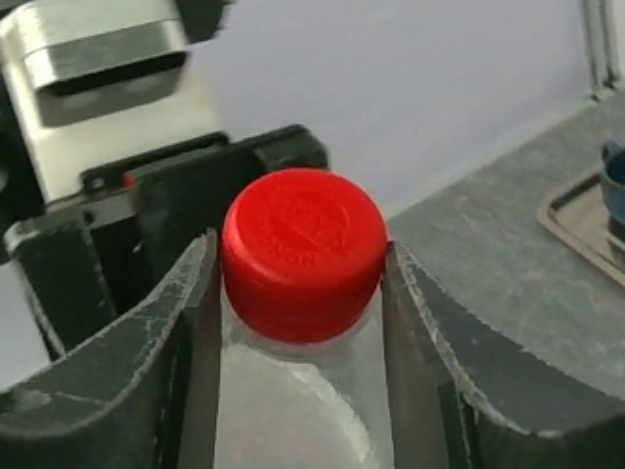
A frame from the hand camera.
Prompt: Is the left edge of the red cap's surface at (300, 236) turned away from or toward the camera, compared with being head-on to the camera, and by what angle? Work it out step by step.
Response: Normal (right, down, forward): (0.08, -0.61, -0.79)
Result: 5 deg toward the camera

